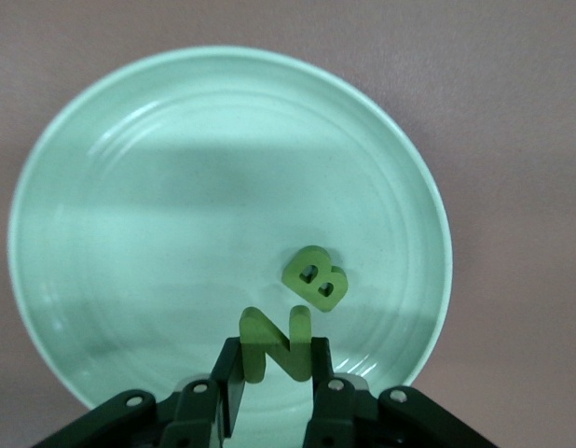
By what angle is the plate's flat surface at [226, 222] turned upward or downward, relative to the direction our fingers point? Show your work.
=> Normal (right, down, forward): x=-0.04, y=0.25, z=-0.97
Fingers: x=0.02, y=-0.11, z=0.99
Result: 8 degrees down
